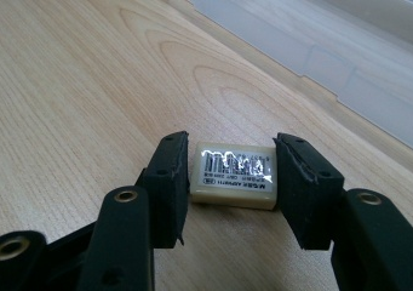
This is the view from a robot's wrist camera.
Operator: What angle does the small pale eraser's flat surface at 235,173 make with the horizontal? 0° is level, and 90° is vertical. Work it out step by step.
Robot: Normal (right, down, forward): [-0.01, -0.48, -0.88]
Up: [-0.03, -0.50, -0.86]
Result: 2°
